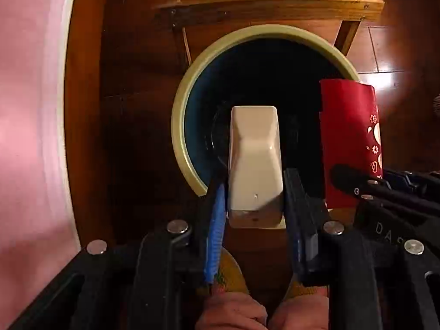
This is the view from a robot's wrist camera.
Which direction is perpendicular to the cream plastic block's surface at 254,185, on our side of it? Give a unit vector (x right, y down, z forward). (-0.11, -0.03, -0.99)
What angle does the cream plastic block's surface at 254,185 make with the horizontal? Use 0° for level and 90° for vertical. 8°
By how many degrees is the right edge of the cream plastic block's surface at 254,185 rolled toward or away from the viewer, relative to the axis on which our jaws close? toward by 1°
